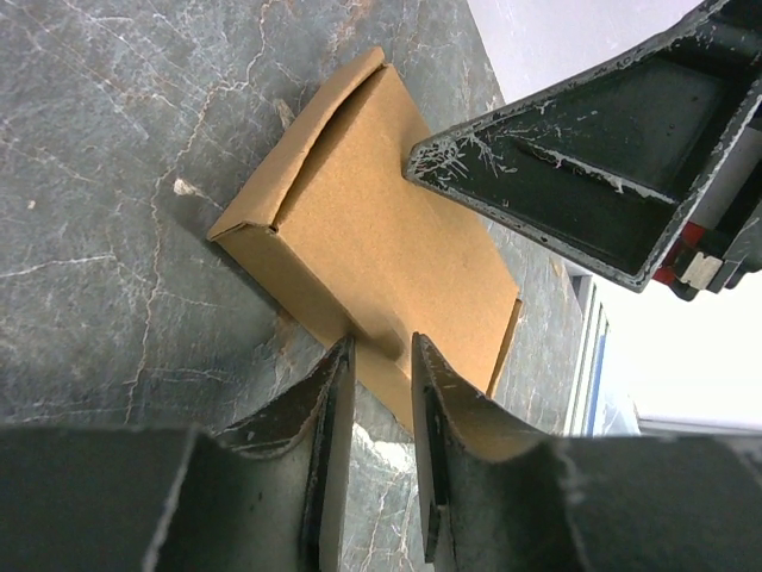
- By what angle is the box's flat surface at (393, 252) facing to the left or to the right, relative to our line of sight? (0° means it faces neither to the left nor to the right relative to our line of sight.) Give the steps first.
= Normal (right, down, forward): (0.77, -0.05, -0.63)
Result: right by 52°
